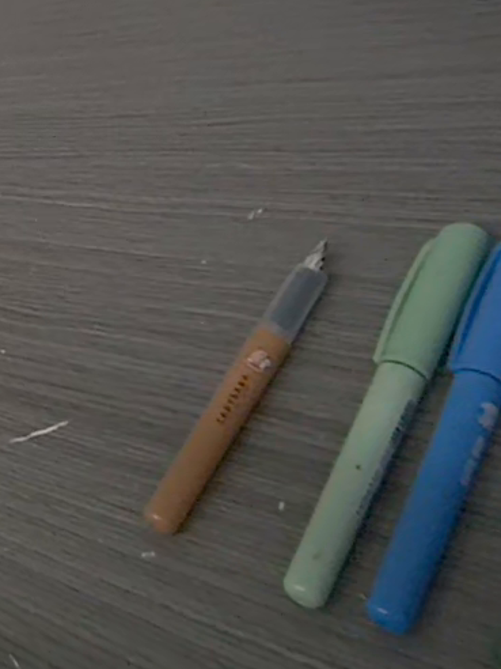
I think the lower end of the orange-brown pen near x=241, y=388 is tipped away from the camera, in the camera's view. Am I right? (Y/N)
N
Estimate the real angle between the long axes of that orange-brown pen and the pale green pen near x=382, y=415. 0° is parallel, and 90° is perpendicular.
4°
